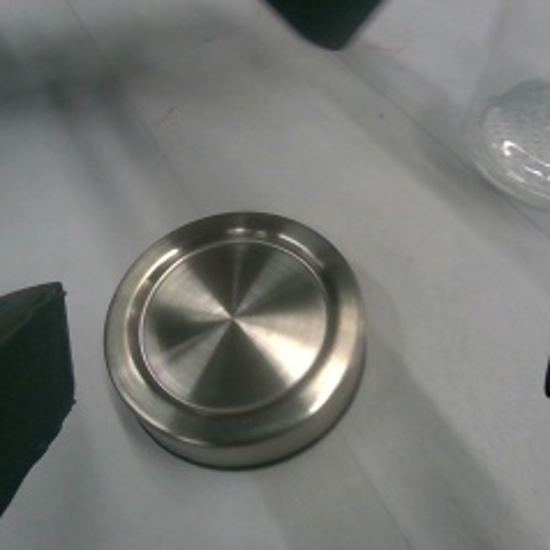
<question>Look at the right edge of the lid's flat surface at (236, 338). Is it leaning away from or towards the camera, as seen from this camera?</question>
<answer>towards</answer>
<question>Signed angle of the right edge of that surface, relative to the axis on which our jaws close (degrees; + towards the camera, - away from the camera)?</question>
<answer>9</answer>
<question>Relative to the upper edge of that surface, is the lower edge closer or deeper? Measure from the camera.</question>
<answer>closer</answer>
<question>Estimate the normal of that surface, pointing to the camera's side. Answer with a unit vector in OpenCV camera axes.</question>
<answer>(-0.12, -0.53, -0.84)</answer>
